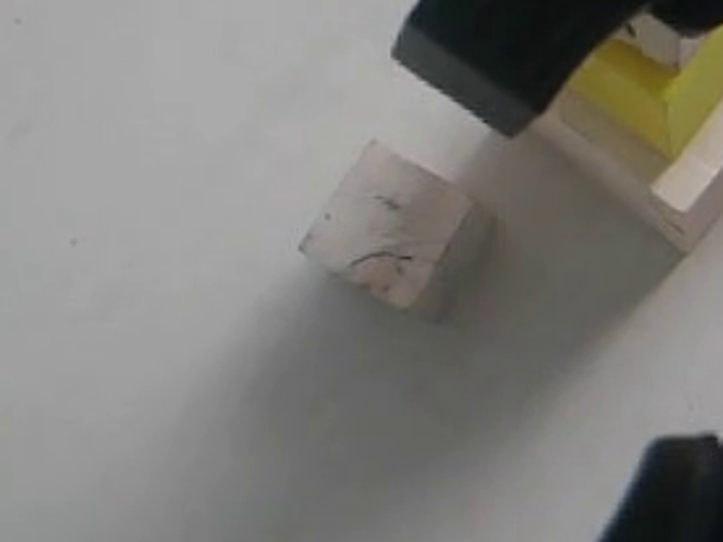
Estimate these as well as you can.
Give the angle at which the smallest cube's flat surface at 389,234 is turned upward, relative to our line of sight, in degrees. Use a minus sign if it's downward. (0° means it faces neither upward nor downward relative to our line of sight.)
10
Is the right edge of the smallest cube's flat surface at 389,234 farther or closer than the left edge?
closer
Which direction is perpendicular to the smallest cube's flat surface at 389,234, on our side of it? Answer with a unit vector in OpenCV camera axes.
(-0.25, -0.14, -0.96)
